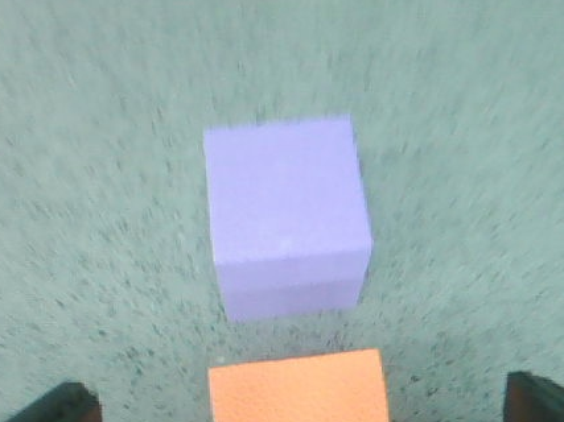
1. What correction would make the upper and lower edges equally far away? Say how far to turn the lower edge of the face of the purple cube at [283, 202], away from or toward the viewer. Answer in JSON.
{"turn": "away", "degrees": 31}
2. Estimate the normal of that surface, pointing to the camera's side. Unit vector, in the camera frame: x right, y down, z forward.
(-0.01, -0.51, -0.86)
